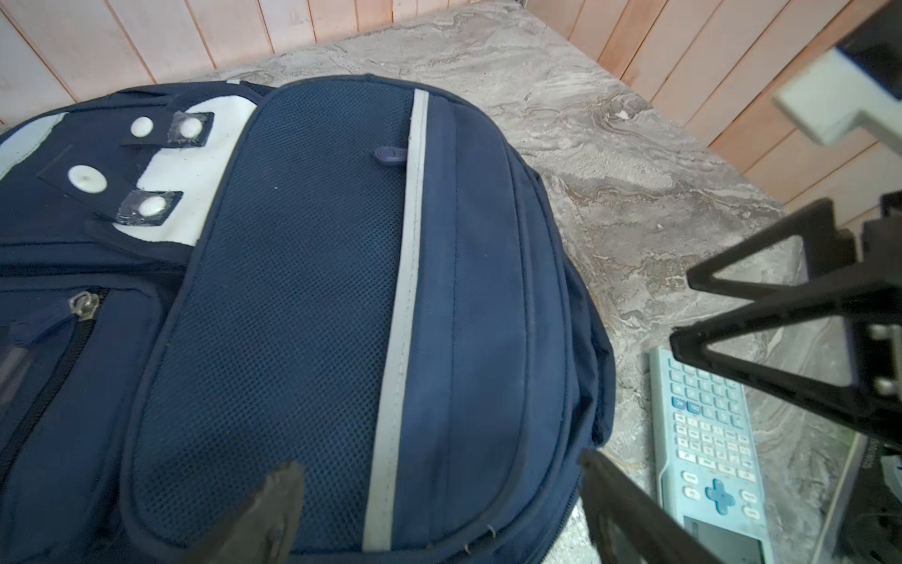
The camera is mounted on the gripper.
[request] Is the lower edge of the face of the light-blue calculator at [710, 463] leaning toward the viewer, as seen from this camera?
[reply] Yes
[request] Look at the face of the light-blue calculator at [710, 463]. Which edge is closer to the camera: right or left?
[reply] The left edge
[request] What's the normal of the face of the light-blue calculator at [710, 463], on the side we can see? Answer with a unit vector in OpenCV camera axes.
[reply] x=0.16, y=-0.47, z=-0.87
